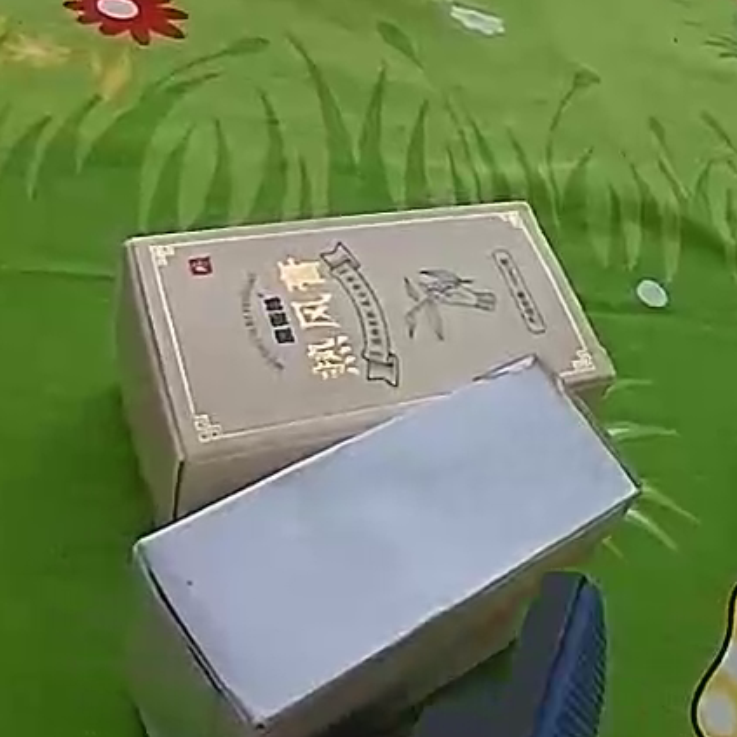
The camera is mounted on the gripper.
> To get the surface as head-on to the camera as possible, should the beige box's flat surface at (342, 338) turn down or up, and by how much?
turn it 36 deg down
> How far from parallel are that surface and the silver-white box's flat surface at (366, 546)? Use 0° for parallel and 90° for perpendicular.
1 deg
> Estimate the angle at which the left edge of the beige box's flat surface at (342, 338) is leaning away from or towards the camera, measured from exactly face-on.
15 deg towards
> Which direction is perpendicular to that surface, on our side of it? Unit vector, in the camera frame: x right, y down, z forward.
(0.23, -0.56, -0.80)
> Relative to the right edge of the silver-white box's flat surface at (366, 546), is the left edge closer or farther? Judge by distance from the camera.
closer
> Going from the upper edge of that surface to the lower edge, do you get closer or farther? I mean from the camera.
closer
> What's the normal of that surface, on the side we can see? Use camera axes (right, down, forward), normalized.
(0.25, -0.55, -0.79)
